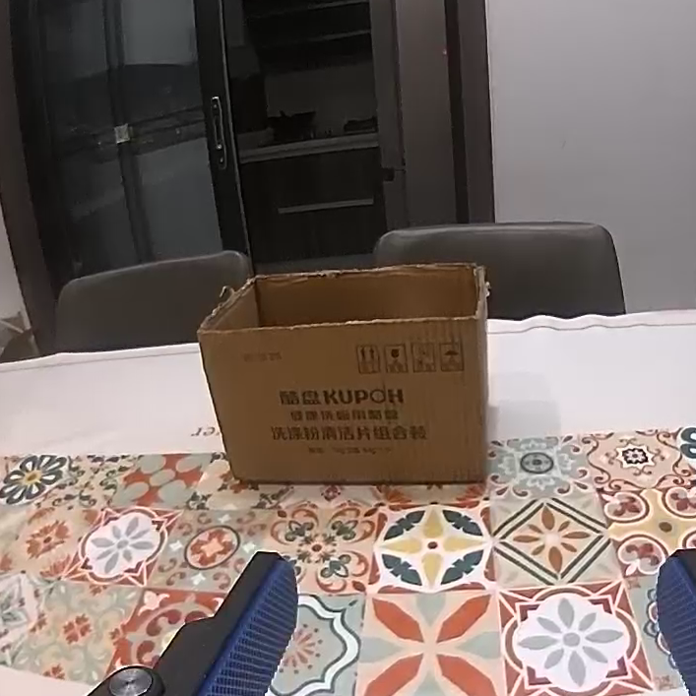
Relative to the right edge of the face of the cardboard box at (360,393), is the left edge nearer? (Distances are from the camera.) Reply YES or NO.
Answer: NO
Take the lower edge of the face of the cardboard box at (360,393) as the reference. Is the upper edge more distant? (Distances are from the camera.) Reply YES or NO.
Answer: NO
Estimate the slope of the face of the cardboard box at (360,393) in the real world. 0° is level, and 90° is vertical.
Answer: 89 degrees
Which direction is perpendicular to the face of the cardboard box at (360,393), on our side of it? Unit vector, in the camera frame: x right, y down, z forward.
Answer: [-0.22, 0.42, -0.88]
